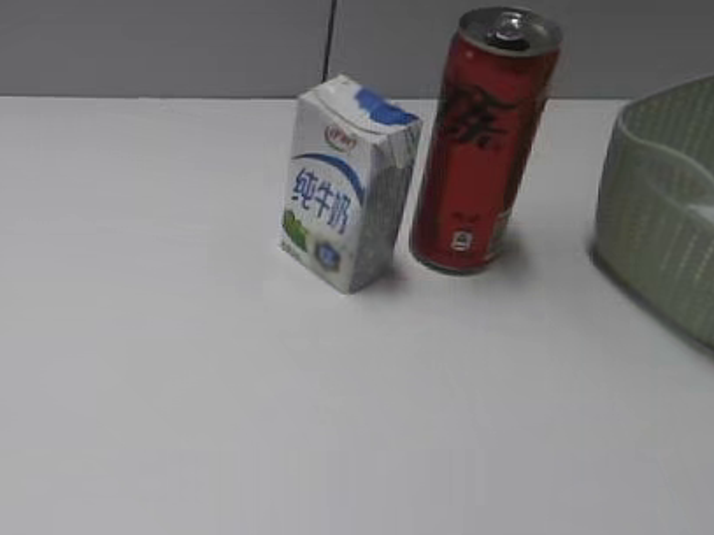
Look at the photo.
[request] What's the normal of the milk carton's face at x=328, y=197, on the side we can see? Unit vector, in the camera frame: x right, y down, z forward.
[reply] x=-0.69, y=0.37, z=-0.62
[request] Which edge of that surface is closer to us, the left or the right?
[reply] Right.
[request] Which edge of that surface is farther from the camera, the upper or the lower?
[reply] Lower.
